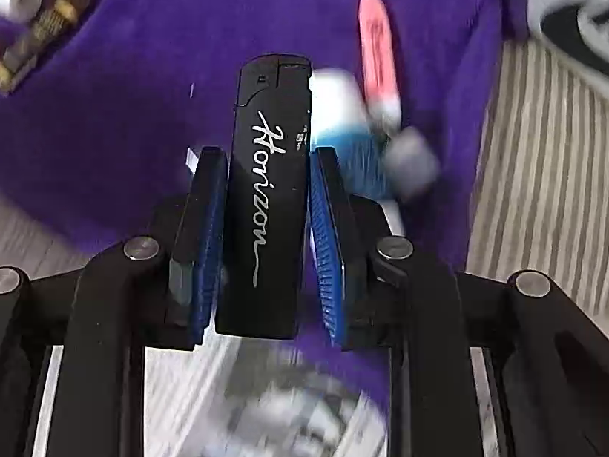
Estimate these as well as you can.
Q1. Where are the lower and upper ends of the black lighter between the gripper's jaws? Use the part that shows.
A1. (255, 337) and (277, 54)

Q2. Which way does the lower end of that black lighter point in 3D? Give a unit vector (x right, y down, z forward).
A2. [-0.05, 1.00, -0.09]

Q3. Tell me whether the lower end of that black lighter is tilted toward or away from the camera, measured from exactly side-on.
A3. Toward

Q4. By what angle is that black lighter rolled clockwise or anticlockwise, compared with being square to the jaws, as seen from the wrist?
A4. 6 degrees clockwise

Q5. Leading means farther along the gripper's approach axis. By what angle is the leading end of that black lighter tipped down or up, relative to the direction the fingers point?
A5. 47 degrees up

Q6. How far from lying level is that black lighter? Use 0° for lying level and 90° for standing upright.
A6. 7 degrees

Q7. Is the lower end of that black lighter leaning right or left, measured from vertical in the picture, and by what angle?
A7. 4 degrees left

